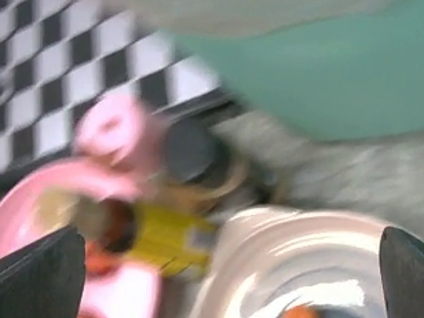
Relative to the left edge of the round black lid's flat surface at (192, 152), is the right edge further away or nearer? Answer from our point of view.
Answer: nearer
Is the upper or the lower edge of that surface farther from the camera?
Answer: the upper edge
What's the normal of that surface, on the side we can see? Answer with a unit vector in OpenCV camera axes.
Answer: [-0.48, -0.31, -0.82]
